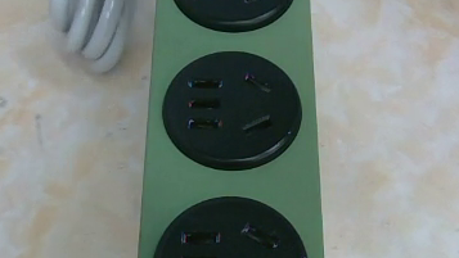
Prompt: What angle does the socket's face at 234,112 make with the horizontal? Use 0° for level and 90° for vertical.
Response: 10 deg

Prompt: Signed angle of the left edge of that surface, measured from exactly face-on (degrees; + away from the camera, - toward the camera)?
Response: -1

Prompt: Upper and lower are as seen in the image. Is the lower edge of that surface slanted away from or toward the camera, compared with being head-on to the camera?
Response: toward

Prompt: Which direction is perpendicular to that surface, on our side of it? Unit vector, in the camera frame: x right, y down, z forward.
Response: (0.00, -0.56, -0.83)

